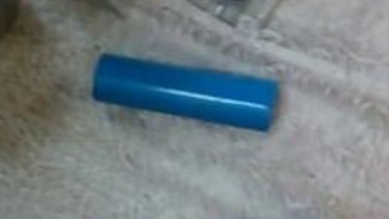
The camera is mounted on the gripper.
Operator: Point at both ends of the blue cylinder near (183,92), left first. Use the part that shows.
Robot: (94,77) and (276,107)
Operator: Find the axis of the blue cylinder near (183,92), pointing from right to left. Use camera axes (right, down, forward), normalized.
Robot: (-0.97, -0.17, 0.16)
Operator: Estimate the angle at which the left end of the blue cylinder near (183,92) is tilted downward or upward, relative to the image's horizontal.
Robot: 9° up
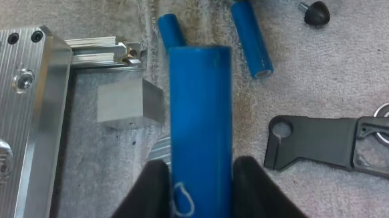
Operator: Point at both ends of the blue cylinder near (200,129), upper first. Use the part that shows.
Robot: (200,46) and (201,217)
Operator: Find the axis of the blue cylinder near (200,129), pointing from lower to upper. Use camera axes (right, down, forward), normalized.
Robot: (0.00, -0.98, -0.19)
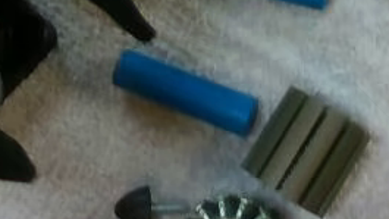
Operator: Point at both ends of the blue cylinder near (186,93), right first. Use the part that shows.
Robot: (255,119) and (116,66)
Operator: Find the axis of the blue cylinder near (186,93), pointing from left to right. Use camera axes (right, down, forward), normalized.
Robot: (0.91, 0.35, -0.23)
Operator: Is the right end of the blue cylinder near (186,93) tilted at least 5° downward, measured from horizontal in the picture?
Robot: yes
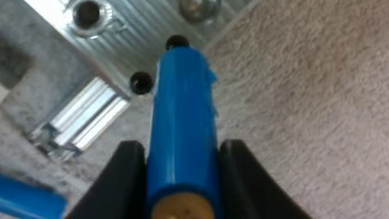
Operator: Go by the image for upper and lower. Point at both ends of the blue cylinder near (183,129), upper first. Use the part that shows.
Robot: (184,47) and (181,217)
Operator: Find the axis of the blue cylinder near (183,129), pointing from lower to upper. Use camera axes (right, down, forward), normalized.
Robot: (-0.01, -0.52, 0.85)
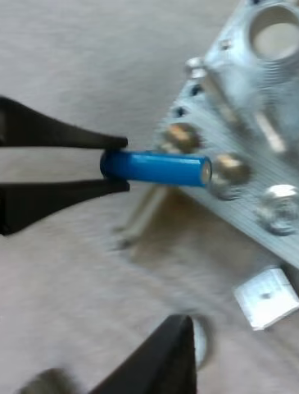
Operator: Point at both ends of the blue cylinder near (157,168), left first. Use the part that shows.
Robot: (100,162) and (211,174)
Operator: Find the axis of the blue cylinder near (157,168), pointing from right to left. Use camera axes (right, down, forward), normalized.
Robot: (-0.91, -0.11, 0.40)
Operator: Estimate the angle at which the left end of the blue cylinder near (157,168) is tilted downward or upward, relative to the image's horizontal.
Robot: 7° up
